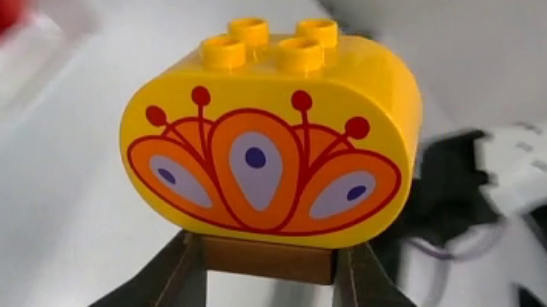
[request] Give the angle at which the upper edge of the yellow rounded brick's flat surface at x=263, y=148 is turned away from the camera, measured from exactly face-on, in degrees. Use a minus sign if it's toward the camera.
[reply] -33
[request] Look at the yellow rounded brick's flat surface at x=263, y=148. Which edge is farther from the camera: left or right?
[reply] left
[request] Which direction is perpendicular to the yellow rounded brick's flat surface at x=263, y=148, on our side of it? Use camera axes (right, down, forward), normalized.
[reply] x=-0.23, y=0.54, z=-0.81
